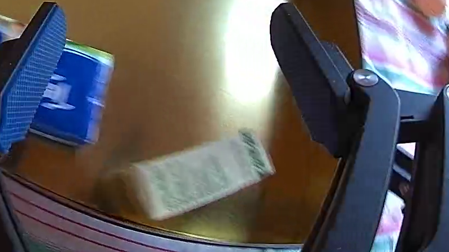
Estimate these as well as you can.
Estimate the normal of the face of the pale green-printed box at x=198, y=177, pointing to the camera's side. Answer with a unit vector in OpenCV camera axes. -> x=0.48, y=-0.17, z=-0.86
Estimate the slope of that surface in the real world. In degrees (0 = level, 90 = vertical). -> 2°
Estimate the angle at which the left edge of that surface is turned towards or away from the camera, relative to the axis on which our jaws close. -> 20° towards
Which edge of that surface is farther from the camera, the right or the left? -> right
